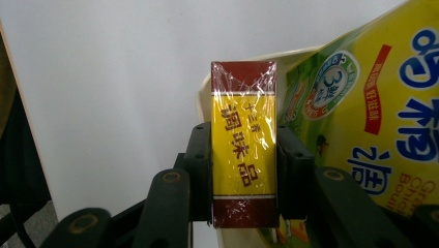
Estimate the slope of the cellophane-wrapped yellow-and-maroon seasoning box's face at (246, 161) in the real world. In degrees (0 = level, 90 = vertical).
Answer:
9°.
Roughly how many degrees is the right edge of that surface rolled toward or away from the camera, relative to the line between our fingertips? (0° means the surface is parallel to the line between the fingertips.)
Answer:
Toward by 2°.
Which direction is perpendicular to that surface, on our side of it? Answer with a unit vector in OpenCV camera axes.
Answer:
(-0.03, -0.05, -1.00)
